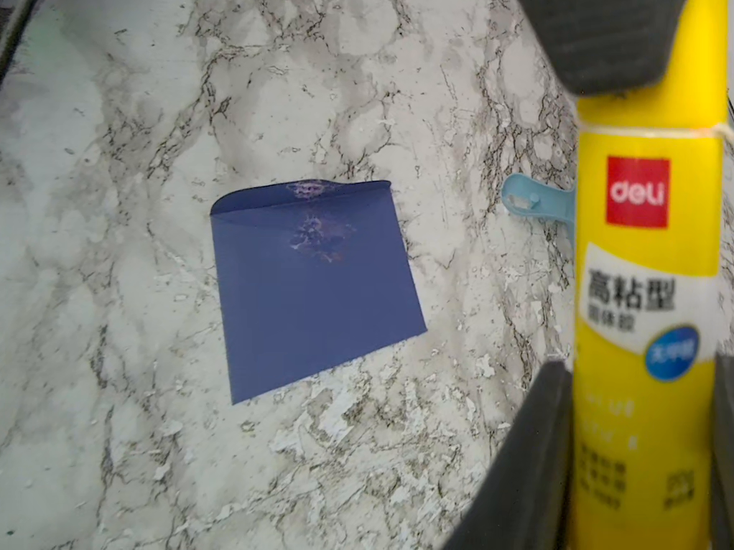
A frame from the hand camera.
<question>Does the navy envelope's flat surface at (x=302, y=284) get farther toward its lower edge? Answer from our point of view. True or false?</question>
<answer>false</answer>
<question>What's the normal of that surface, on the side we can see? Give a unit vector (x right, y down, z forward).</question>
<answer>[0.19, -0.31, -0.93]</answer>
